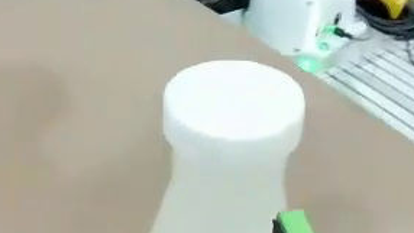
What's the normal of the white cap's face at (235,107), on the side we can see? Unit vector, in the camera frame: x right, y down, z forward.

x=0.02, y=-0.81, z=-0.58

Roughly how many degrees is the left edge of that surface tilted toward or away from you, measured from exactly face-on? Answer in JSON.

{"direction": "toward", "degrees": 5}

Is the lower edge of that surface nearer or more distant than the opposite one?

Nearer

